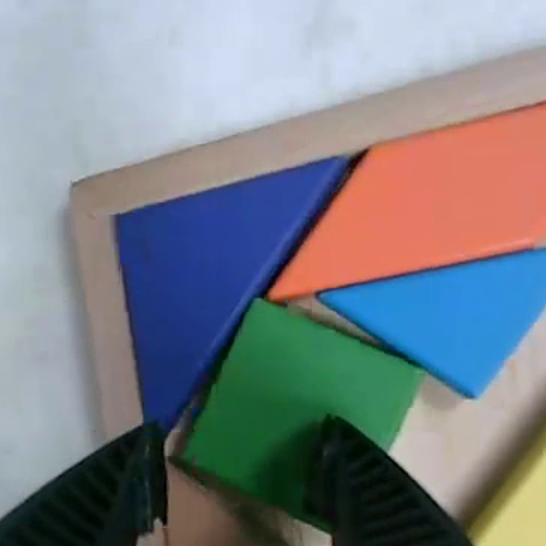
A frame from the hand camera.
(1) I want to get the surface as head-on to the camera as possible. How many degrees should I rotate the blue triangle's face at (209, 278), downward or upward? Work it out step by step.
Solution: Normal (right, down, forward): [-0.13, -0.14, -0.98]
Result: turn it 8 degrees down
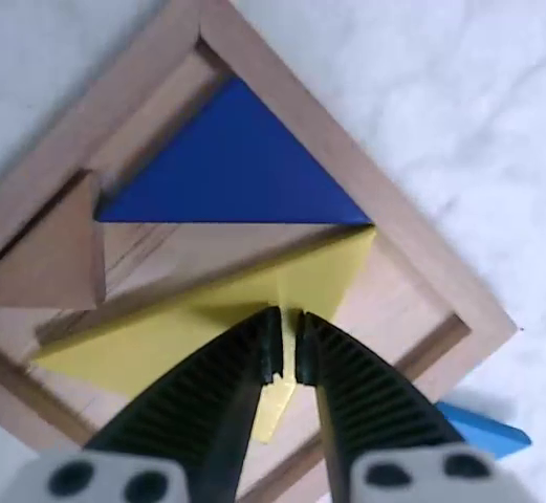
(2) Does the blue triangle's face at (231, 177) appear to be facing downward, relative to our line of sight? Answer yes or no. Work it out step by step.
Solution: Normal (right, down, forward): [0.02, 0.30, -0.95]
Result: yes
